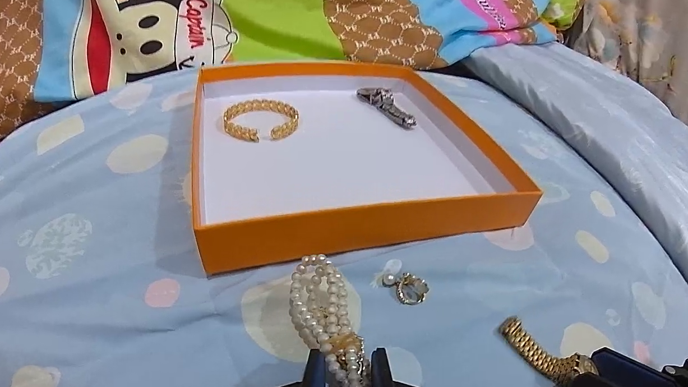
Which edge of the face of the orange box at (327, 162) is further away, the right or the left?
the right edge
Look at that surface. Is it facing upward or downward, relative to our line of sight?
upward
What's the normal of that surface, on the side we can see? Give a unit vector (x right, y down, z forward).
[0.15, -0.75, -0.65]
